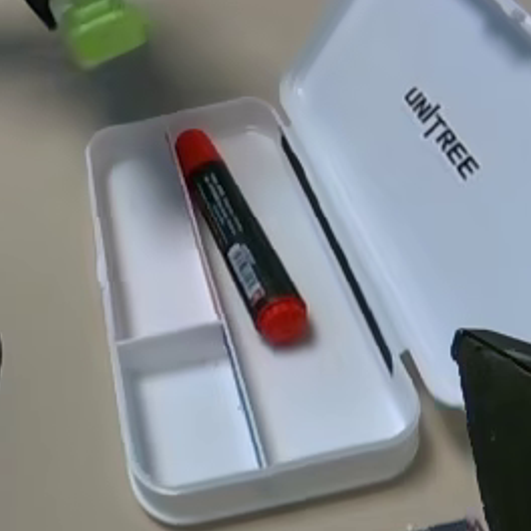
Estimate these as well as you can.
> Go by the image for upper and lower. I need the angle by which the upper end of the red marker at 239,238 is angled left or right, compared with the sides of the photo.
Left by 28°.
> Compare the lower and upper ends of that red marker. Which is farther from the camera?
Upper.
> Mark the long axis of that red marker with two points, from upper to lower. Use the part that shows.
184,132 and 294,343
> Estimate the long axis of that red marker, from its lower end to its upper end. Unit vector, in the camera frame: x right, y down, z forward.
(-0.33, -0.61, 0.72)
